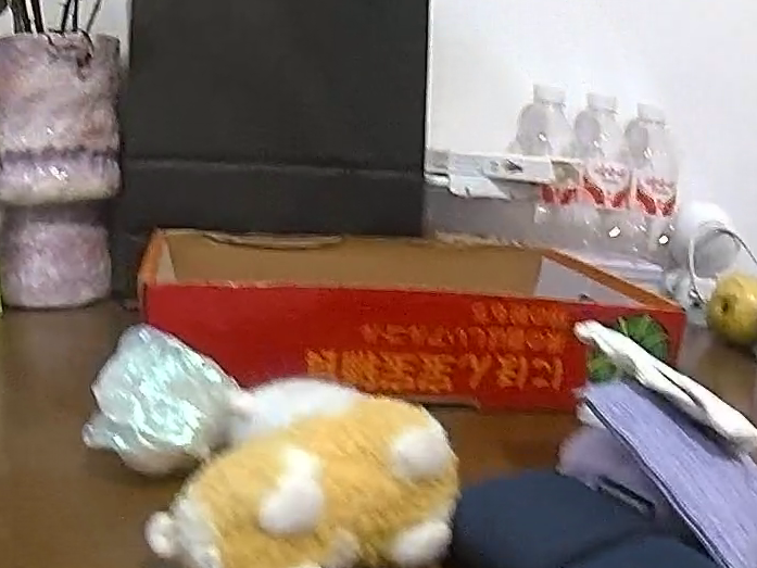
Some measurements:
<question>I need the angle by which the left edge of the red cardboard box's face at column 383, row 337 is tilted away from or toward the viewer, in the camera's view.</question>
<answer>13° toward</answer>
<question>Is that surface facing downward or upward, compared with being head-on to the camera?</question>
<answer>Down</answer>
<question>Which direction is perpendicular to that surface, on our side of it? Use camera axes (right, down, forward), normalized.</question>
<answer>x=0.21, y=0.22, z=-0.95</answer>
